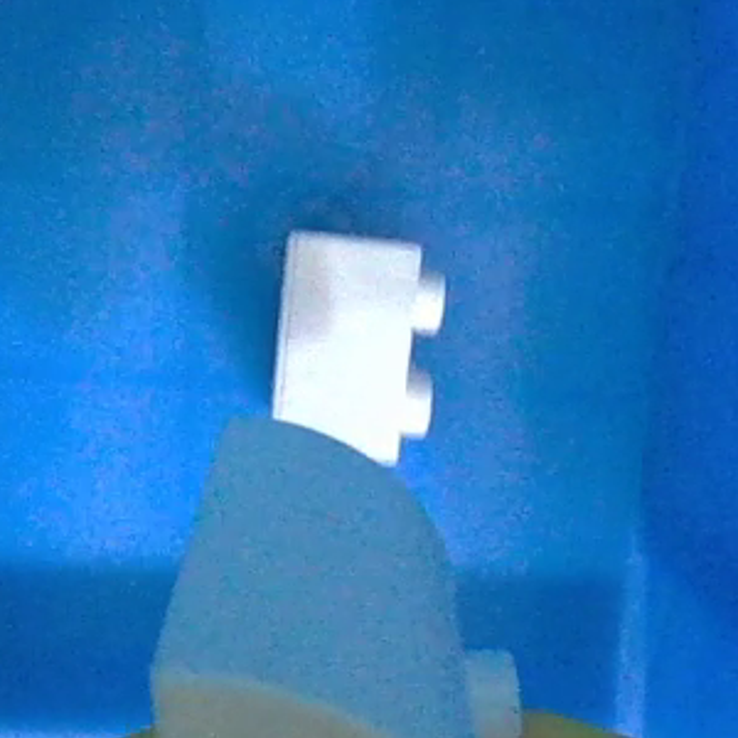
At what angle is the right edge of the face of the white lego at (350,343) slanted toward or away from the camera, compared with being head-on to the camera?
Away by 5°
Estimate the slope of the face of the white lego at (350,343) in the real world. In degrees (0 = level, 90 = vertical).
3°
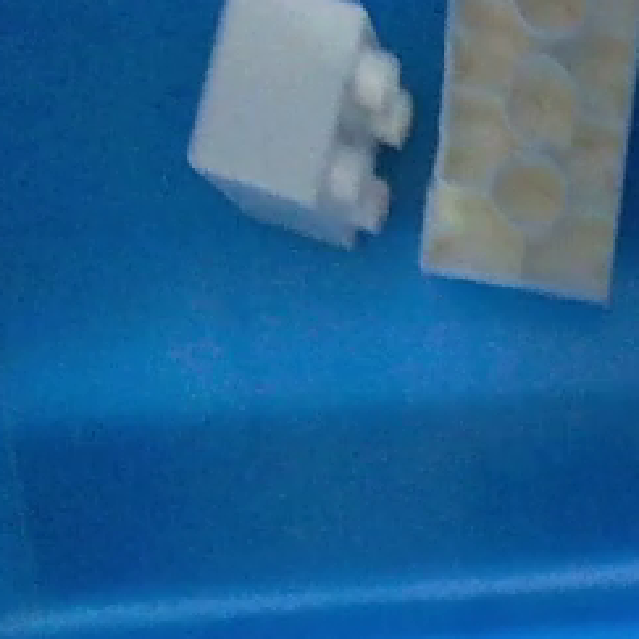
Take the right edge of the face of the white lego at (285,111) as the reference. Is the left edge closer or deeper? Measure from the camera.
Deeper
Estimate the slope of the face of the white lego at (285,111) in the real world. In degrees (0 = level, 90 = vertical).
1°
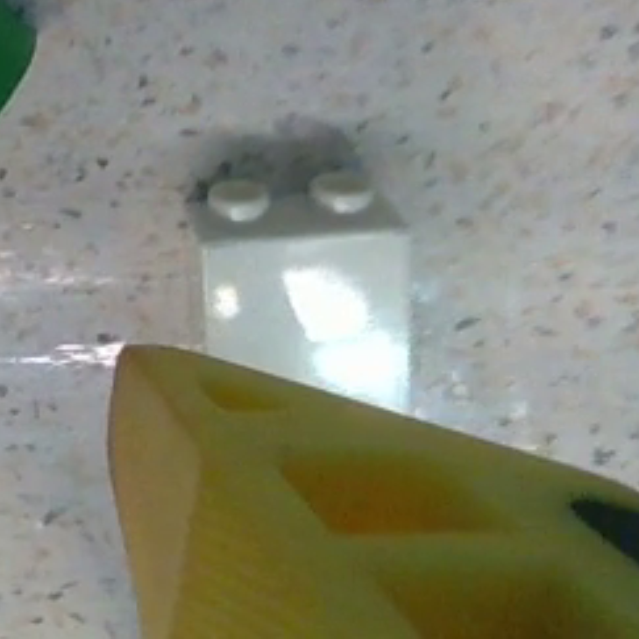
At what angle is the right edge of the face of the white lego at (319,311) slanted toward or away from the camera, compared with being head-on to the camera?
Away by 17°
